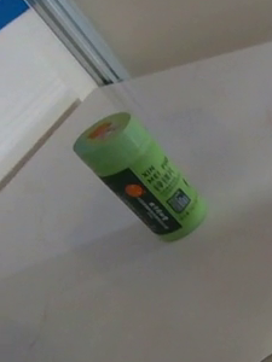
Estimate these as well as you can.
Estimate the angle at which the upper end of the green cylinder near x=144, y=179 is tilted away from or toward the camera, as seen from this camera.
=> toward the camera by 26°
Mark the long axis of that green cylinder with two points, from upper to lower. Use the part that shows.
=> x=94, y=124 and x=191, y=230
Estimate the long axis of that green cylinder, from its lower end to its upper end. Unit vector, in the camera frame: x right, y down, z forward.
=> (-0.58, -0.69, -0.43)
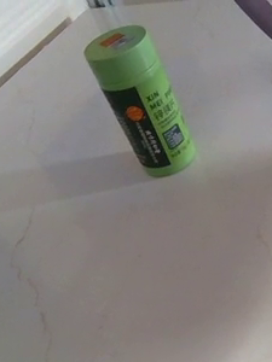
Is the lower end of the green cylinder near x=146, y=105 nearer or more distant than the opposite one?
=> more distant
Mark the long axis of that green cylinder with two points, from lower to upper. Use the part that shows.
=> x=177, y=171 and x=110, y=30
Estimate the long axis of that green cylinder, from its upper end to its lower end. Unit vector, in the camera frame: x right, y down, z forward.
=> (0.41, 0.75, 0.52)
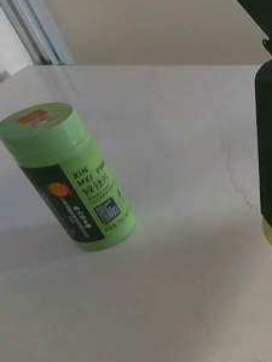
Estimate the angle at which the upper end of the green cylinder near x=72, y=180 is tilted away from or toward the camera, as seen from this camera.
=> toward the camera by 27°
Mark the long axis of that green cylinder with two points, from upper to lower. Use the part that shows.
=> x=26, y=108 and x=113, y=245
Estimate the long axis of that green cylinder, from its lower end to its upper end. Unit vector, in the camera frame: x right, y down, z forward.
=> (-0.36, -0.80, -0.48)
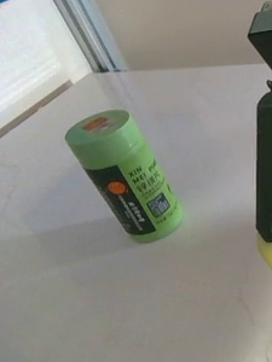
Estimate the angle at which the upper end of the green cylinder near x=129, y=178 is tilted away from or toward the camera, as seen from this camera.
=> toward the camera by 28°
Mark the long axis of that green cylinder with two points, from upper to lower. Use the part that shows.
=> x=91, y=116 and x=164, y=236
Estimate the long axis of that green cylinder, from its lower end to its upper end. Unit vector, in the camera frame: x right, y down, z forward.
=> (-0.42, -0.78, -0.47)
